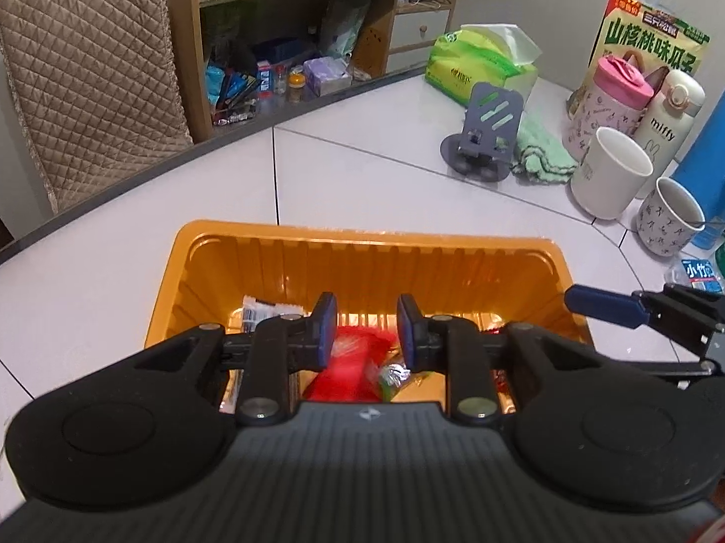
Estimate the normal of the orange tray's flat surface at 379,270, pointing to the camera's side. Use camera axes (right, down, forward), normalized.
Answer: (0.05, 0.68, -0.73)
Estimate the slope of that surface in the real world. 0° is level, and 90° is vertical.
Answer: 76 degrees
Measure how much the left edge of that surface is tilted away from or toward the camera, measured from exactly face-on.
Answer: 7 degrees toward the camera
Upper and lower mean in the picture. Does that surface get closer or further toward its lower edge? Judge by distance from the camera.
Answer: further
